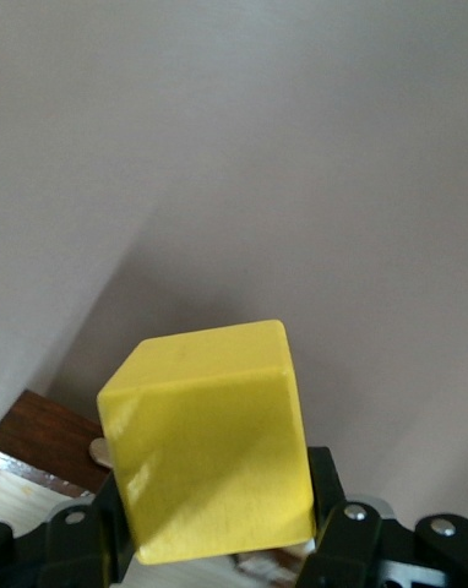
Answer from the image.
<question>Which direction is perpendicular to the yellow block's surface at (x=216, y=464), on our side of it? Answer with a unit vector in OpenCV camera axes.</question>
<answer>[-0.07, 0.13, -0.99]</answer>
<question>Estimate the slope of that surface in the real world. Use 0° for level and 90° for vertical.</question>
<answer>12 degrees</answer>
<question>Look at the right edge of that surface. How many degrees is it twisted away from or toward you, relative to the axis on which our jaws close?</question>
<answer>toward by 1 degree</answer>
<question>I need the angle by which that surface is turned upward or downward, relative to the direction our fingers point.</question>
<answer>down by 1 degree</answer>
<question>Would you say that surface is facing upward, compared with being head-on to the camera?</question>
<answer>no</answer>
